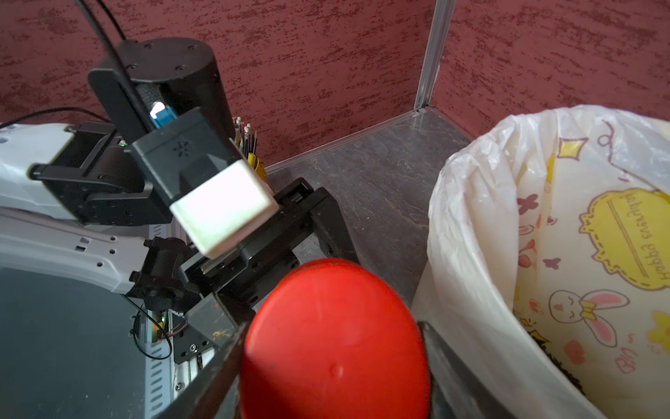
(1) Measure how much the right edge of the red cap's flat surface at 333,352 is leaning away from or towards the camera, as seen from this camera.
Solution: 0°
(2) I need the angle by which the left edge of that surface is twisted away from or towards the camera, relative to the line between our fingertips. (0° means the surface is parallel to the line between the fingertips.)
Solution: 0°
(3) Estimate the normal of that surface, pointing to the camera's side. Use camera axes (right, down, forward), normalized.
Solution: [0.01, -0.30, -0.96]
